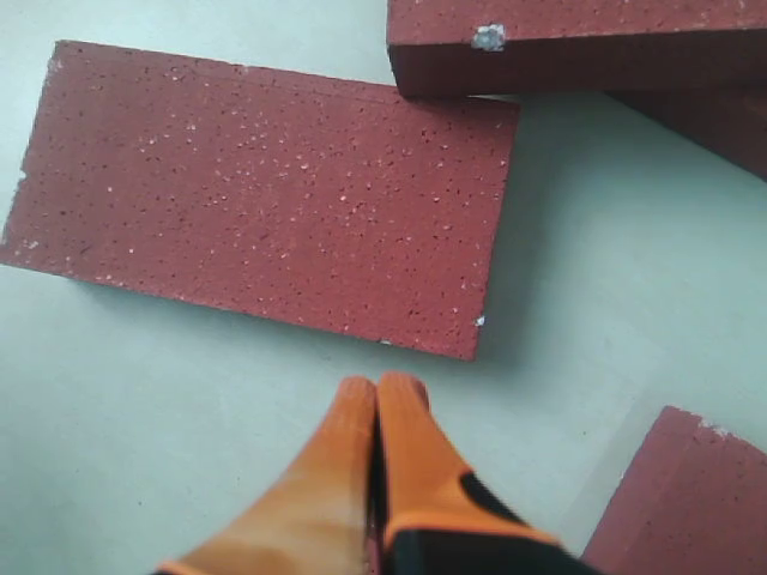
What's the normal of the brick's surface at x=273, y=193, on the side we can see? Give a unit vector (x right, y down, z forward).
x=-0.12, y=-0.07, z=-0.99
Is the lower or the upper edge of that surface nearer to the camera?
lower
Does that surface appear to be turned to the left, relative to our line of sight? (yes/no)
yes
